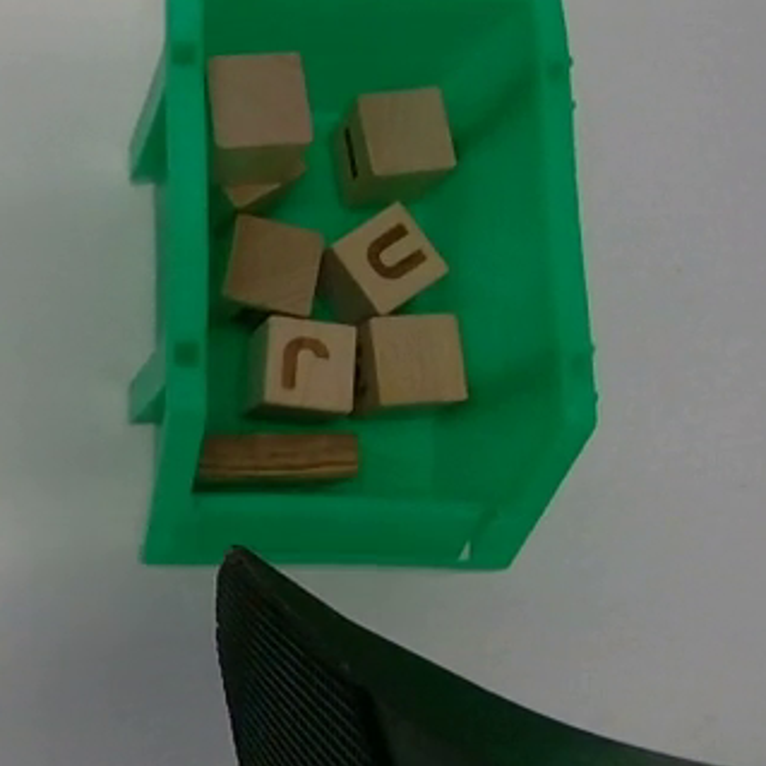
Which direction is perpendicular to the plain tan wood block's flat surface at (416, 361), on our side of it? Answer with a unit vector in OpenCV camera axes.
x=0.34, y=-0.17, z=-0.93
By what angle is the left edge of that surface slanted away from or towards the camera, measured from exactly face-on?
22 deg towards the camera
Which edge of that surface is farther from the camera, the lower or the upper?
the upper edge
